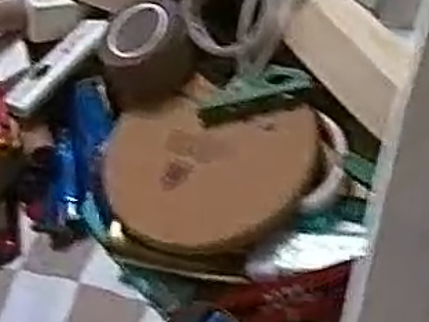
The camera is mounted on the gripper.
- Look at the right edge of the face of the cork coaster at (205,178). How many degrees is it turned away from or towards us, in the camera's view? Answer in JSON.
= {"direction": "towards", "degrees": 20}
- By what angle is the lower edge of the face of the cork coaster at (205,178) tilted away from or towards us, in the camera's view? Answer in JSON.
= {"direction": "towards", "degrees": 34}
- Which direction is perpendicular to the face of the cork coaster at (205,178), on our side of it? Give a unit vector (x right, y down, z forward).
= x=-0.27, y=-0.56, z=-0.78
